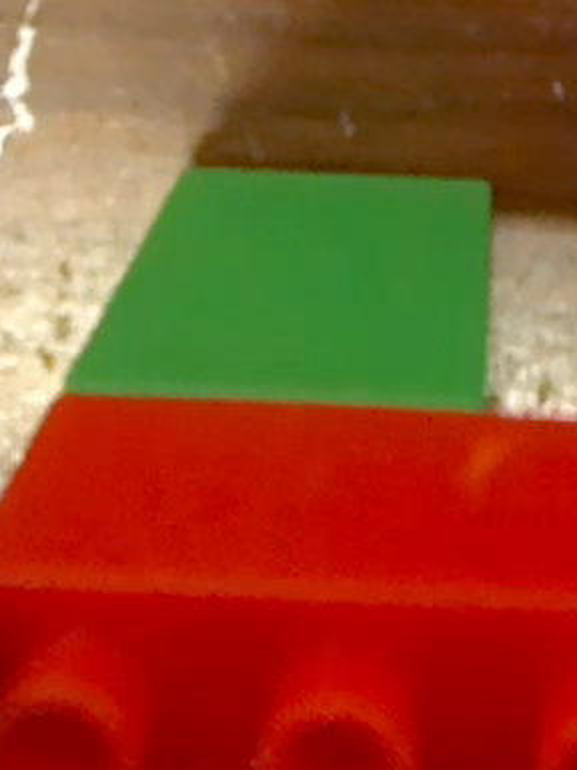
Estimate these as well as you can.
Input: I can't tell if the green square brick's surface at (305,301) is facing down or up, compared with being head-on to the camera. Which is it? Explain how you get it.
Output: Normal (right, down, forward): [0.01, -0.85, -0.53]
Result: up
